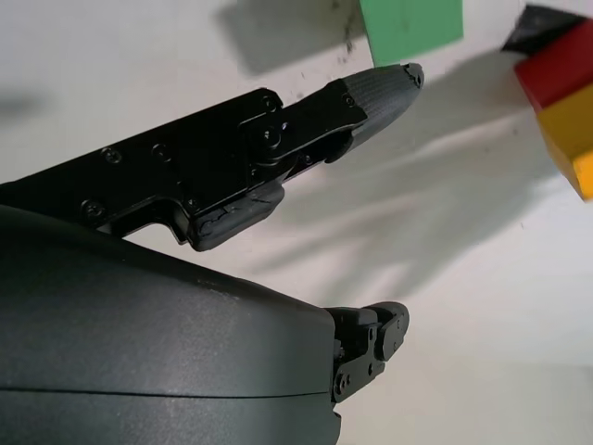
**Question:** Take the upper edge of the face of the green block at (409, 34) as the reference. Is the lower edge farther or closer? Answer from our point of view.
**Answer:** farther

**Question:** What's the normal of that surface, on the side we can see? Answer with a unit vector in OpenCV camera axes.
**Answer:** x=0.05, y=0.74, z=-0.68

